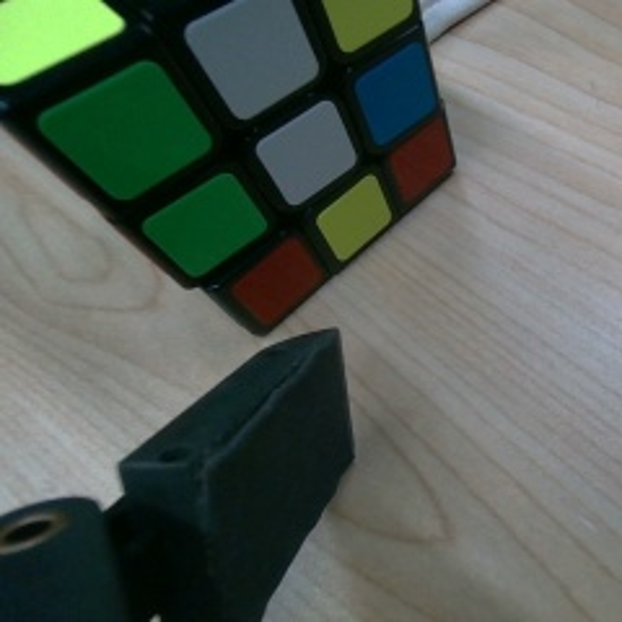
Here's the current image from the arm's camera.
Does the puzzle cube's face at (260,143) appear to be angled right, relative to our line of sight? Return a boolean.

true

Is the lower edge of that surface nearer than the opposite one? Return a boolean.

false

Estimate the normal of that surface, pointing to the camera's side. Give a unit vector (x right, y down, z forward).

(0.55, 0.50, -0.67)

